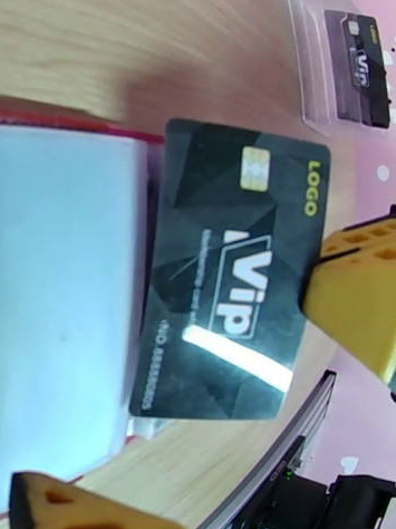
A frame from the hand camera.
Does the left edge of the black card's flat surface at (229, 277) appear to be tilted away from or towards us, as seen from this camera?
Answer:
Towards.
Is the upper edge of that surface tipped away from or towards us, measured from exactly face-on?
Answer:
Towards.
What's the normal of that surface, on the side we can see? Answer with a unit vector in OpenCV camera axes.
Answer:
(0.23, 0.23, -0.95)
